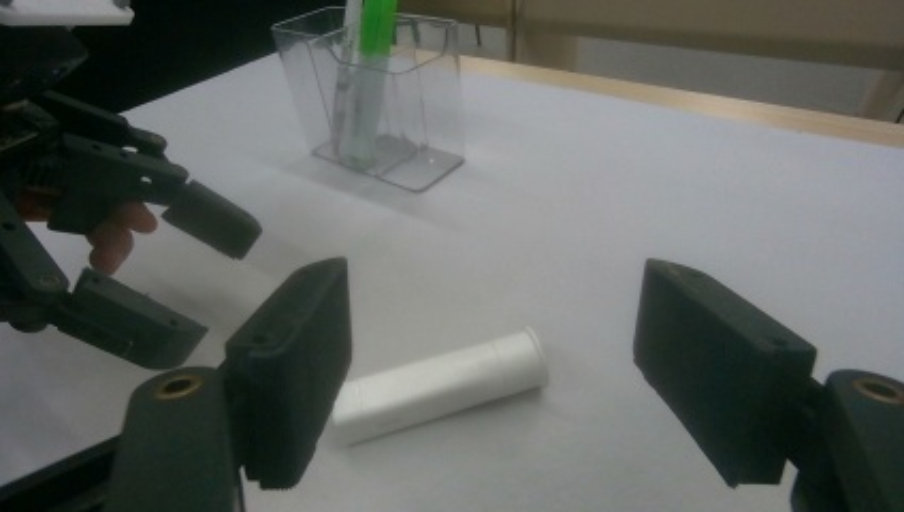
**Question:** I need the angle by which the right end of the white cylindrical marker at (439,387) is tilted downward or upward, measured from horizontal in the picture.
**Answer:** Up by 18 degrees.

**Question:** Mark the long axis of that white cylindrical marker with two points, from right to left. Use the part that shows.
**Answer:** (543,353) and (331,421)

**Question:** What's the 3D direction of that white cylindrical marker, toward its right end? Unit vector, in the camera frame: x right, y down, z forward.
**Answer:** [0.95, -0.27, 0.13]

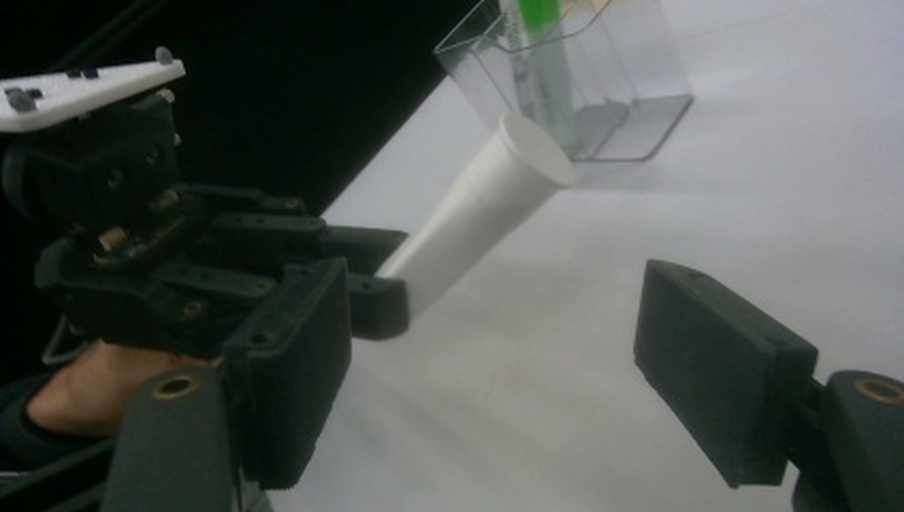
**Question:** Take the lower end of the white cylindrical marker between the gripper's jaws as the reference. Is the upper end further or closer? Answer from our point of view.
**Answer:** Closer.

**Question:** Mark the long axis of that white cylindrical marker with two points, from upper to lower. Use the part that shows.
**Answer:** (547,134) and (394,302)

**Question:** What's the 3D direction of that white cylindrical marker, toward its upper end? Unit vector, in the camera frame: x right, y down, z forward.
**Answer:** [0.56, -0.59, -0.58]

